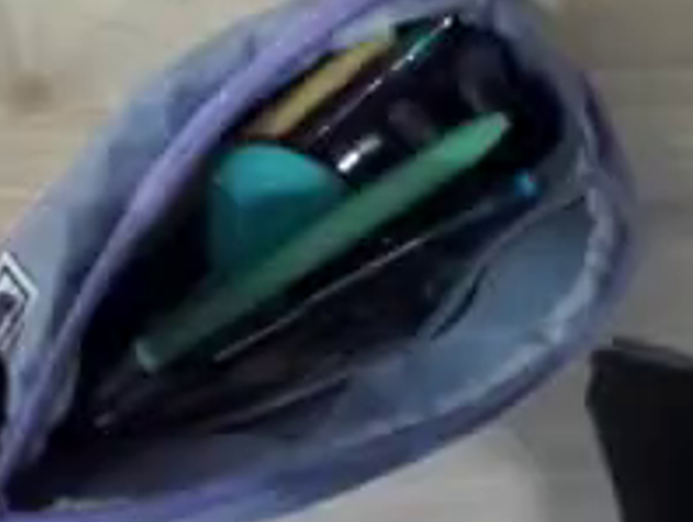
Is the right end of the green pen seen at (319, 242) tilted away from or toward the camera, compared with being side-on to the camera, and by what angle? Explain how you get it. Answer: Ends: right (508, 119); left (133, 364)
Axis, left to right (right, down, forward): [0.84, -0.54, -0.07]
Result: Toward by 5°.
